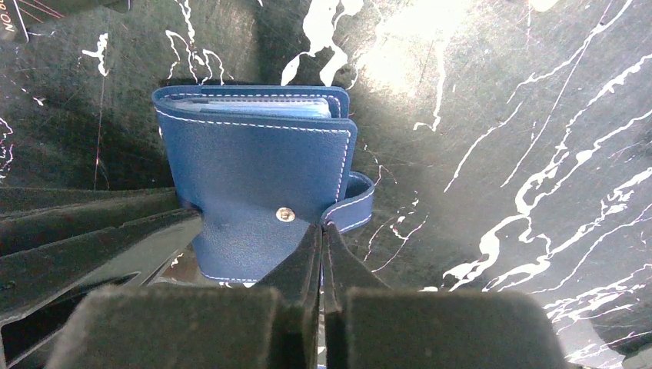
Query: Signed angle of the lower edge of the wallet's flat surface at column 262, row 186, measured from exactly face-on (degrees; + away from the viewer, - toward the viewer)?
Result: 42
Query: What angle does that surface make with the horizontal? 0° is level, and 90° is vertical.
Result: 6°
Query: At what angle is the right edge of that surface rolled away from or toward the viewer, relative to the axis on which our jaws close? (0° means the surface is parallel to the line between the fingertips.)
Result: 4° toward
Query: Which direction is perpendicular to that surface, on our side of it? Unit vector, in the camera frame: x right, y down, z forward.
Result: (-0.05, 0.65, -0.76)
